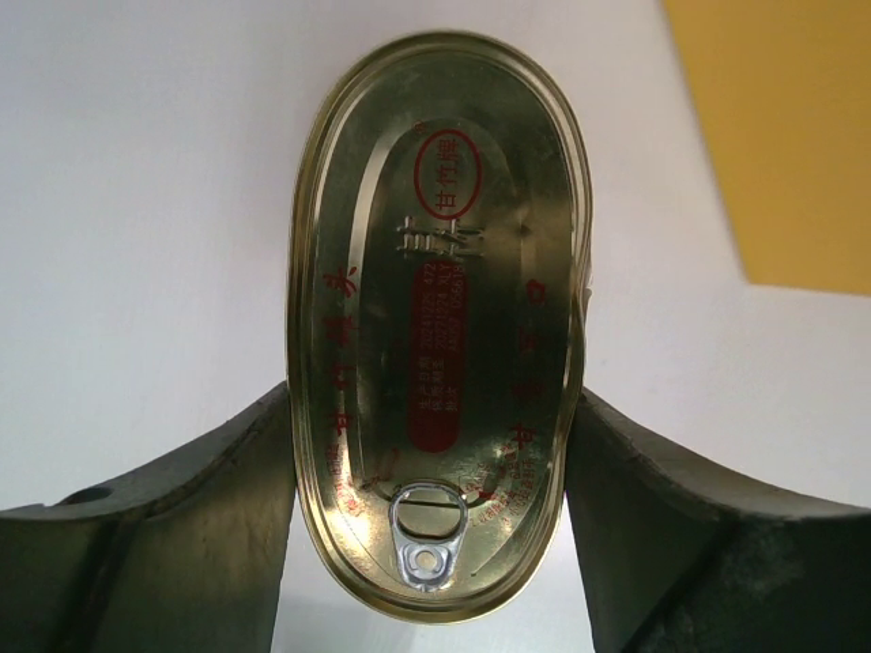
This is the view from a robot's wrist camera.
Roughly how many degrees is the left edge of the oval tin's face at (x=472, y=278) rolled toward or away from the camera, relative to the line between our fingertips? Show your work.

Normal (right, down, forward): x=-0.07, y=0.19, z=-0.98
Line between the fingertips: x=1.00, y=-0.01, z=-0.01
Result: away by 4°

